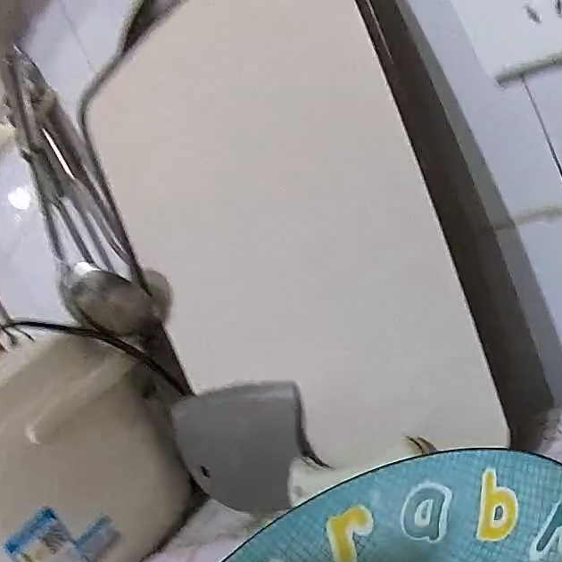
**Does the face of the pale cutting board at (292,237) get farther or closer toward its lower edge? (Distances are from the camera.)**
farther

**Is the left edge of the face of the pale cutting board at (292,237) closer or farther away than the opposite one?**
farther away

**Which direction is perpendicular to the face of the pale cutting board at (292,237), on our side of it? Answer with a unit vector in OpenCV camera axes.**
(-0.69, 0.25, -0.67)

